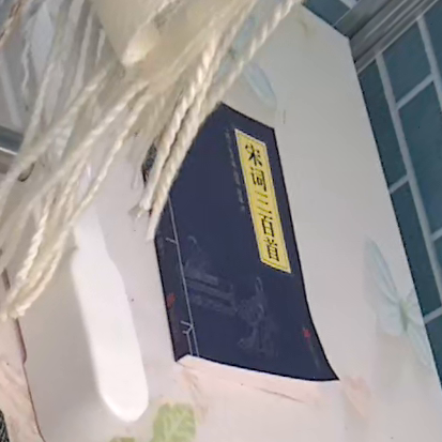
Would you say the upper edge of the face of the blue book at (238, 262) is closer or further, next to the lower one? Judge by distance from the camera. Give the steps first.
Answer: Normal (right, down, forward): x=0.70, y=-0.51, z=-0.49
Result: Further
